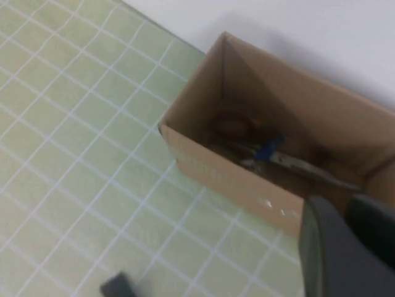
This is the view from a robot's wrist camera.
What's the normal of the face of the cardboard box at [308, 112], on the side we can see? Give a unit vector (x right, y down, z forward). x=-0.53, y=0.78, z=-0.32
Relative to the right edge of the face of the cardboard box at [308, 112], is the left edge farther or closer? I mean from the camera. farther
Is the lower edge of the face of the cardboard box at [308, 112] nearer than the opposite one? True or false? false
